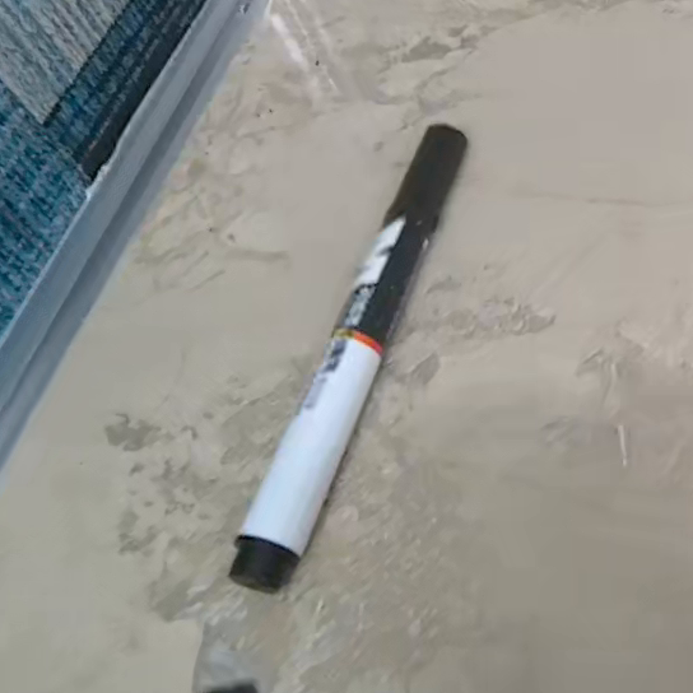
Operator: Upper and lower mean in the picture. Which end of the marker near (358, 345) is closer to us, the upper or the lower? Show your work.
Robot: Ends: upper (452, 127); lower (252, 589)
Axis, lower to upper (right, down, forward): (0.36, -0.84, 0.41)
Result: lower
